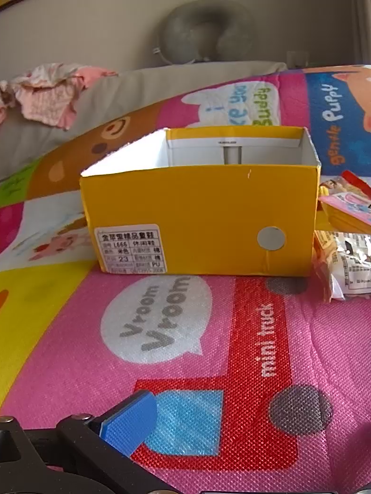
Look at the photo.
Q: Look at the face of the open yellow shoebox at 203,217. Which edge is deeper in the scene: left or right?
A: left
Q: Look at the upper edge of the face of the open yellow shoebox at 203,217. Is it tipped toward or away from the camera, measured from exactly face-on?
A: toward
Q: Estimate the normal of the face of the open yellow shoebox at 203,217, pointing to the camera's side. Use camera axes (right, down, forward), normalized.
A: (-0.22, 0.47, -0.85)
